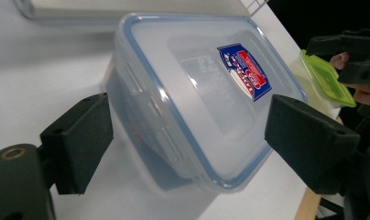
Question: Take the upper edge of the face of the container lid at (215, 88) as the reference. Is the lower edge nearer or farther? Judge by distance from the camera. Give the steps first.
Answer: Normal (right, down, forward): (0.54, -0.42, -0.73)
Result: nearer

